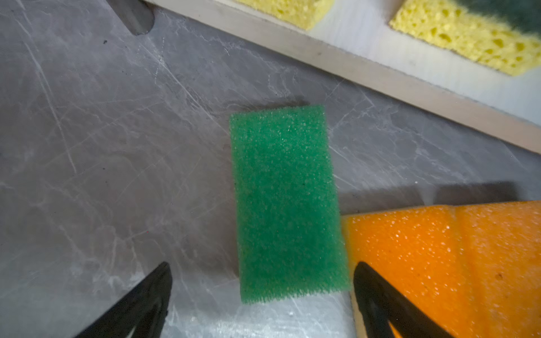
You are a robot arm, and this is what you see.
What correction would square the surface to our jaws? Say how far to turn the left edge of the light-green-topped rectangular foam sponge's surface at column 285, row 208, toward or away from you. Turn it 1 degree away from me
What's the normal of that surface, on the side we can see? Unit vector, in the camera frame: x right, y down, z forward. x=0.06, y=-0.15, z=-0.99
